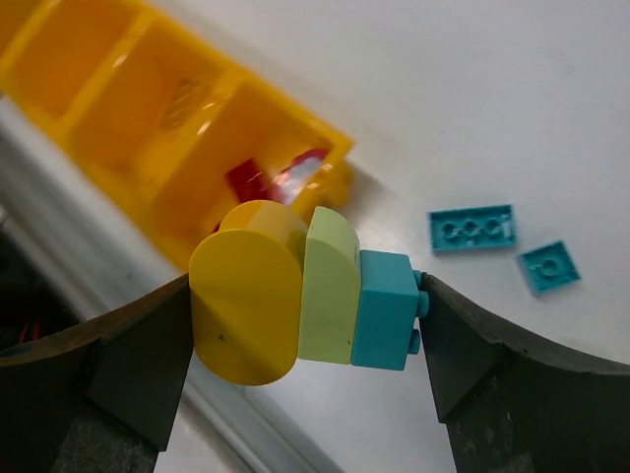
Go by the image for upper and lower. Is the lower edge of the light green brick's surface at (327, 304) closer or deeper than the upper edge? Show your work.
Normal (right, down, forward): [-0.03, 0.32, -0.95]
Result: Deeper.
